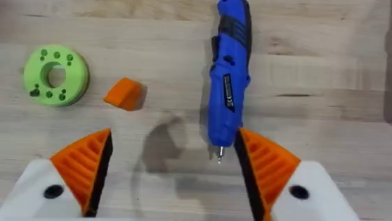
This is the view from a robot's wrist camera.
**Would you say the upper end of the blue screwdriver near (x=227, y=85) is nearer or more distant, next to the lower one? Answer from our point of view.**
More distant

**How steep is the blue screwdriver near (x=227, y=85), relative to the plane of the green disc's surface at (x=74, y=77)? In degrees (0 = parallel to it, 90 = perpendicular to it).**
3 degrees

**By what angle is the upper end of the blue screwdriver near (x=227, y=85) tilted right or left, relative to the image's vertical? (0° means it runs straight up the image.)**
6 degrees right

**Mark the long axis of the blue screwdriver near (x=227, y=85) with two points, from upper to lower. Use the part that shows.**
(x=236, y=0) and (x=219, y=163)

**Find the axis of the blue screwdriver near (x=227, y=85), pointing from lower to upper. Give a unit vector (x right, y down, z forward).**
x=0.11, y=-0.99, z=0.13

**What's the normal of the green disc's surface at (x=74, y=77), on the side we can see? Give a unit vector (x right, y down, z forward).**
x=0.07, y=-0.06, z=-1.00

